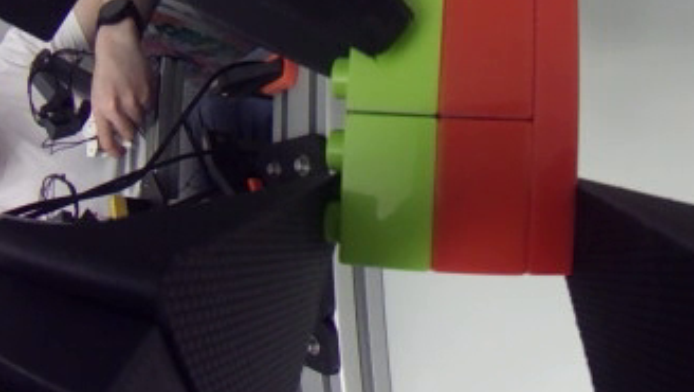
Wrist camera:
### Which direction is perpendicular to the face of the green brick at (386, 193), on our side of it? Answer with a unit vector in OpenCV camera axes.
(-0.27, 0.09, -0.96)

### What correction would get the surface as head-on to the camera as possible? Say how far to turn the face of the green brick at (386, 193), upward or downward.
turn it up by 5 degrees

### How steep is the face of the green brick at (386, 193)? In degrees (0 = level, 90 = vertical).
39 degrees

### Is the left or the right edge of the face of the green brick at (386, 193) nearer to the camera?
right

